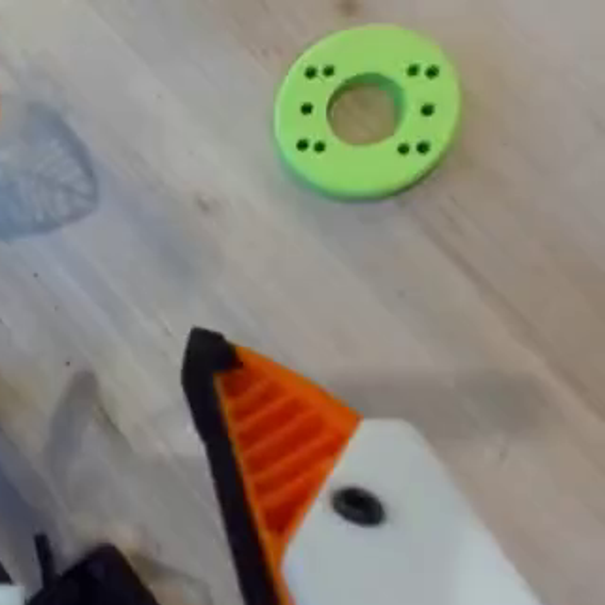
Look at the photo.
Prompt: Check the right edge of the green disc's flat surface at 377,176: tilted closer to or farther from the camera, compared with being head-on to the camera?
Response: farther

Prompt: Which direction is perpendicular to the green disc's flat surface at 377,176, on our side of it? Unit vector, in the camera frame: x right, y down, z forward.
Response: (0.08, -0.05, -1.00)

